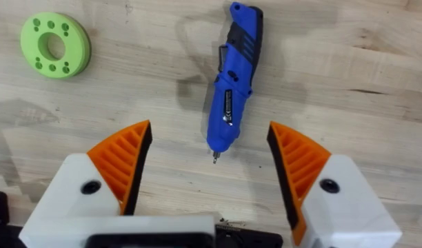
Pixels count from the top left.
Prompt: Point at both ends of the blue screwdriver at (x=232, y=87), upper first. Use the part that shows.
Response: (x=252, y=5) and (x=213, y=162)

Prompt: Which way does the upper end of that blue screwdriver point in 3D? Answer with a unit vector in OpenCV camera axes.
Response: x=0.22, y=-0.94, z=-0.27

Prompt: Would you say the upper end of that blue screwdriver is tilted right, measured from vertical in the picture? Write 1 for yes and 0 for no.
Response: 1

